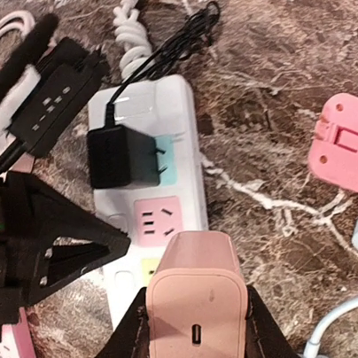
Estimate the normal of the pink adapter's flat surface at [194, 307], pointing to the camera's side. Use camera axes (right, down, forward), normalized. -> [-0.12, 0.06, -0.99]
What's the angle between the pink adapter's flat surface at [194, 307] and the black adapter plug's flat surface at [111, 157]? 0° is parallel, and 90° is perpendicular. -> 9 deg
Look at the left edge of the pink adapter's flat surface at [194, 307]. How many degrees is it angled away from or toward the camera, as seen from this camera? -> 5 deg away
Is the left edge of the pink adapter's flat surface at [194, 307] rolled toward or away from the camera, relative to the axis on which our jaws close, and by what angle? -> 3 deg away
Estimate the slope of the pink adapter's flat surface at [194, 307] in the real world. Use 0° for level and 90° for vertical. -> 9 deg
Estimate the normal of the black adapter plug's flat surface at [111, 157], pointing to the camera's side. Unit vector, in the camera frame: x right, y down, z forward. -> [-0.26, -0.03, -0.97]
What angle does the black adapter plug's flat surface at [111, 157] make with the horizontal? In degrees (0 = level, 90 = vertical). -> 0 deg
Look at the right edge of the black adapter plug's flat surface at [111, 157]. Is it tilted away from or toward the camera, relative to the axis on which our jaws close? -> toward
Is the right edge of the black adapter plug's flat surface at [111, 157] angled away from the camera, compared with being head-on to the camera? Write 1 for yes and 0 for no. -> 0
